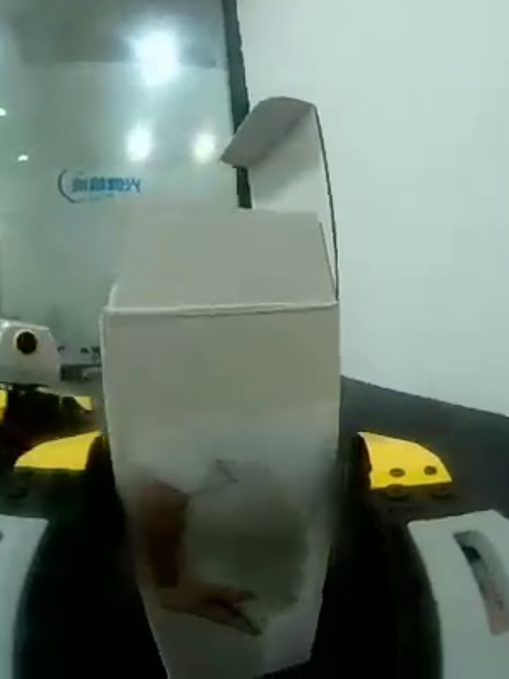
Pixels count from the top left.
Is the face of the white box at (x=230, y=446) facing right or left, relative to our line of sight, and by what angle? 7° right.
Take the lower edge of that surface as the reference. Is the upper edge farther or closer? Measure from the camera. Closer.
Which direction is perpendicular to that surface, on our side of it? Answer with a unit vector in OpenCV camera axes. [0.17, 0.12, -0.98]
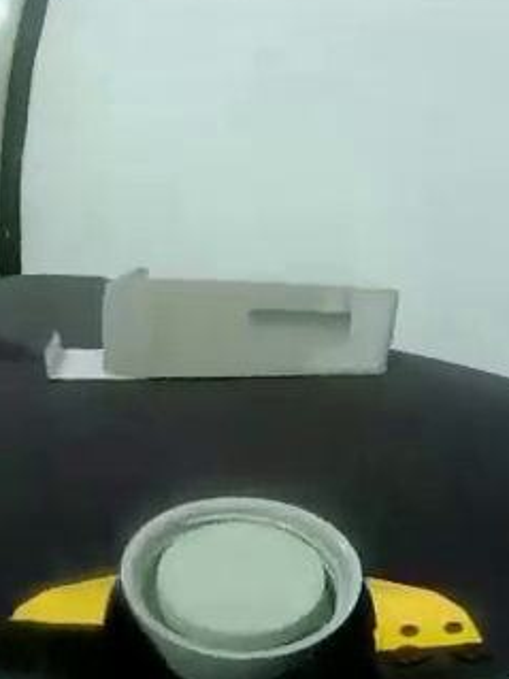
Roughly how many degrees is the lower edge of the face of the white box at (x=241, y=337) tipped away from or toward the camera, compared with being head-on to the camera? 18° away.
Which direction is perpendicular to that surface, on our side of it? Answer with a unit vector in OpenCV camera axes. [0.28, 0.30, -0.91]
